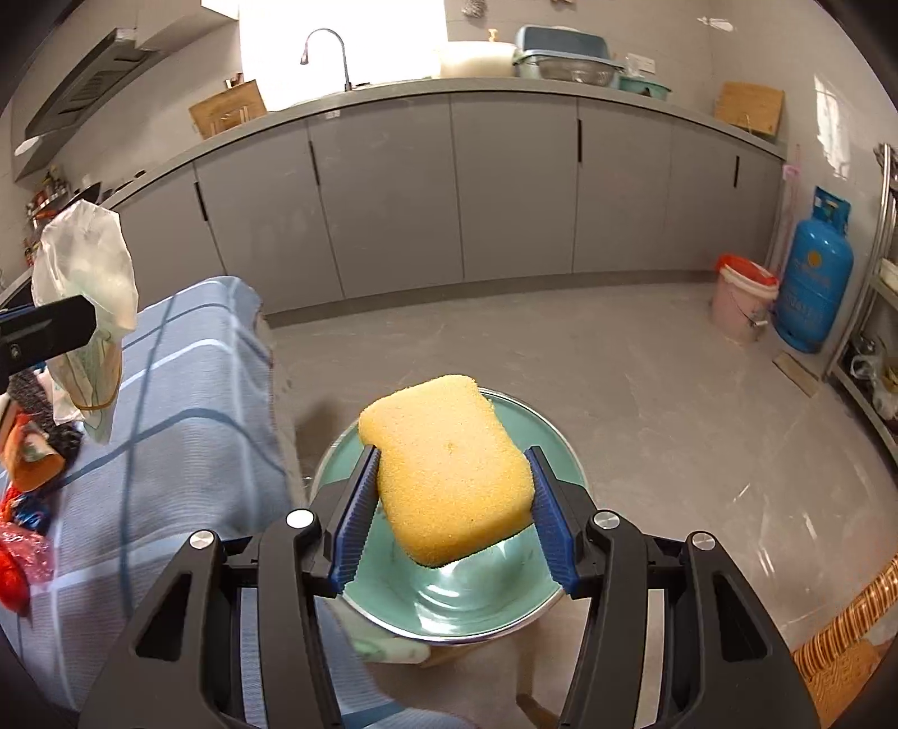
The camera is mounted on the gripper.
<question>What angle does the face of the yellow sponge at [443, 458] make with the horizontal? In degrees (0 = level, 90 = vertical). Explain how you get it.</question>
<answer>Normal (right, down, forward): x=-0.09, y=-0.75, z=-0.66
Up: x=-0.09, y=-0.75, z=-0.65
Result: 1 degree.</answer>
